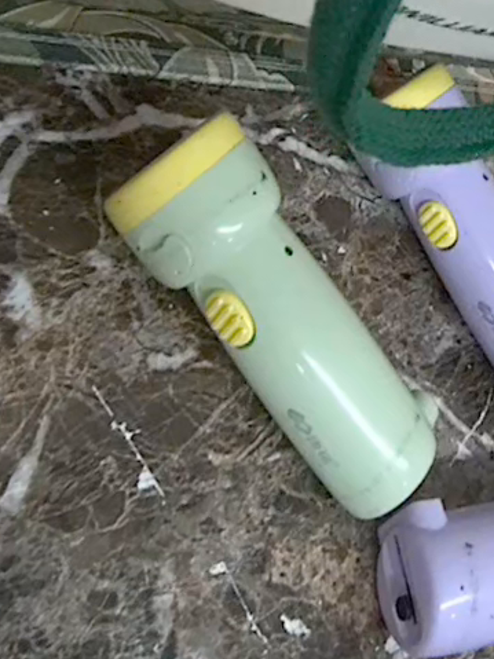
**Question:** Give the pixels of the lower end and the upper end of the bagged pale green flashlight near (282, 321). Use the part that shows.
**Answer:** (408, 495) and (162, 154)

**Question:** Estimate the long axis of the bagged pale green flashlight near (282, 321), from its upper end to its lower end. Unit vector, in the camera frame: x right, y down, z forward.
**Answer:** x=0.61, y=0.76, z=0.24

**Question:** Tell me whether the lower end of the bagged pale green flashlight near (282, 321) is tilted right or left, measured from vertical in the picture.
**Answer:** right

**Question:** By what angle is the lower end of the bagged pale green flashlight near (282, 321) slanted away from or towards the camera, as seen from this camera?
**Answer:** away from the camera by 16 degrees

